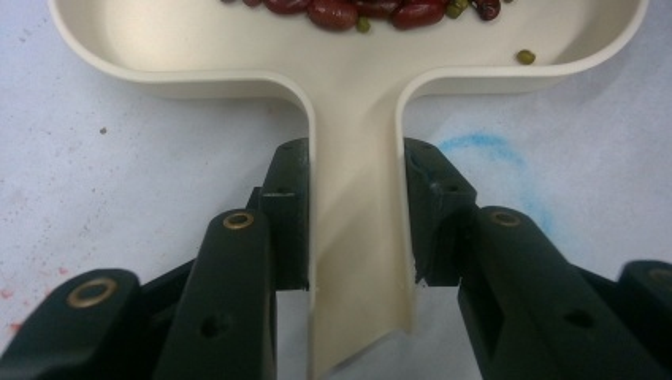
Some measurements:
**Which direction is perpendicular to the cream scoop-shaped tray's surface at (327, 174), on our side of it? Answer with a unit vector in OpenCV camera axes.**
[0.00, -0.21, -0.98]

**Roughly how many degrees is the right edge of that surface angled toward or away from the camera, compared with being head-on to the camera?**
2 degrees toward

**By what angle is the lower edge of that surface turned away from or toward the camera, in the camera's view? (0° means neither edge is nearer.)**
15 degrees toward

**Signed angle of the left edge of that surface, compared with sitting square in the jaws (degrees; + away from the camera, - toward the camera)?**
0

